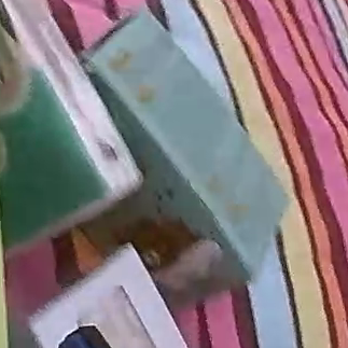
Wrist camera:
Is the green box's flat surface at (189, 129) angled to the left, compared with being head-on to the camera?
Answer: No
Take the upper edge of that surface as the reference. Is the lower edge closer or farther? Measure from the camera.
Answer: Closer
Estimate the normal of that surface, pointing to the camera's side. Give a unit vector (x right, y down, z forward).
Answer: (0.70, -0.40, -0.60)
